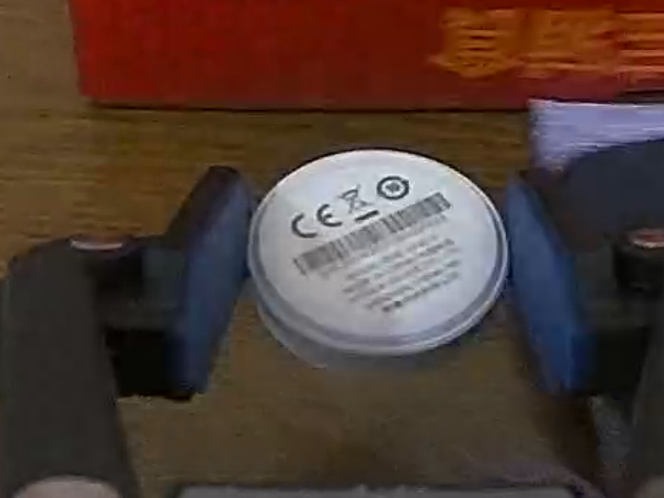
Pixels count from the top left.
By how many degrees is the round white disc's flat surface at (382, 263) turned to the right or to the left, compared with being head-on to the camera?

2 deg right.

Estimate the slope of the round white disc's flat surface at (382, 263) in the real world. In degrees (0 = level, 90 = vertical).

10 deg.

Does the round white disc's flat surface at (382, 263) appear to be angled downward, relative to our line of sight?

No.

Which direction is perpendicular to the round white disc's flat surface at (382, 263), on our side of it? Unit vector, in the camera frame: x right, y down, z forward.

(-0.01, -0.55, -0.84)

